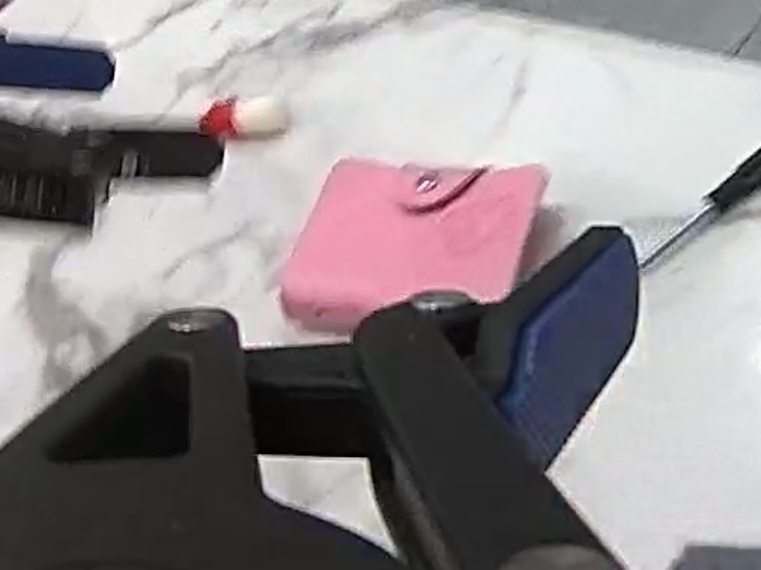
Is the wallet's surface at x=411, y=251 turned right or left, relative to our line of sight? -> Left
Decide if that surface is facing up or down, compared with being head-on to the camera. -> Up
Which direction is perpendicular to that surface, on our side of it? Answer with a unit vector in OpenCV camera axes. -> [-0.41, -0.60, -0.69]
